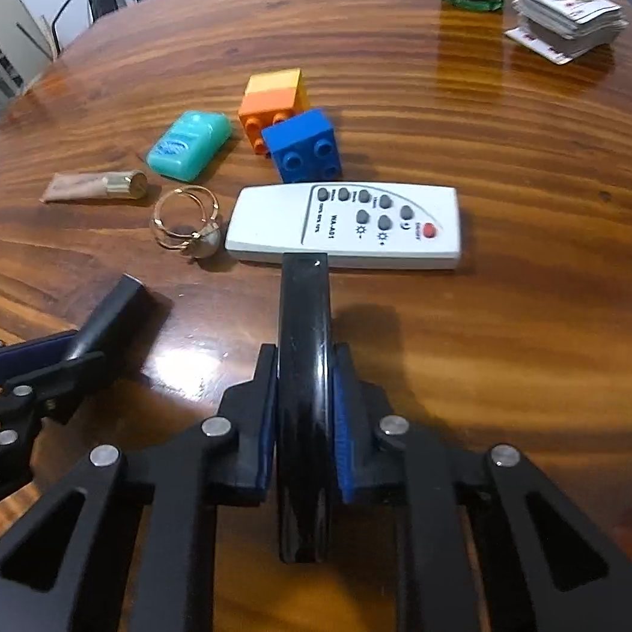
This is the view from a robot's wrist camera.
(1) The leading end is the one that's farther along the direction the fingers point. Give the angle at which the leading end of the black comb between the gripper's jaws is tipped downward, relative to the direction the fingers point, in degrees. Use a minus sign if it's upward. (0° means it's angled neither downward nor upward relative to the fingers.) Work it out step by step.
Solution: Ends: upper 308,252; lower 301,563
Axis, lower to upper (right, down, forward): [0.00, -0.91, 0.42]
Fingers: [-0.04, -0.39, 0.92]
Result: -42
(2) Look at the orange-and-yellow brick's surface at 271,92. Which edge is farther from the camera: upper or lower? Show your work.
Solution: Normal (right, down, forward): [-0.20, -0.33, -0.92]
Result: Upper.
